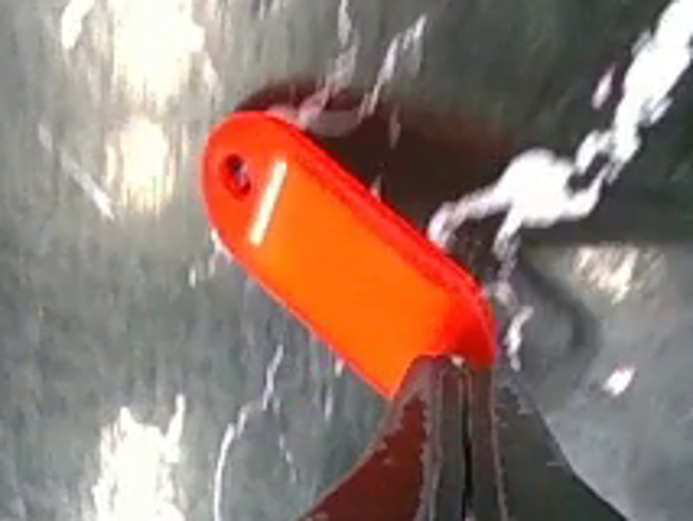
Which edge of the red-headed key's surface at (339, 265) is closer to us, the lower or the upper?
the upper edge

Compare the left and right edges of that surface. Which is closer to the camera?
the right edge

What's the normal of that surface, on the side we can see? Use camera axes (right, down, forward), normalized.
[-0.67, 0.25, -0.70]

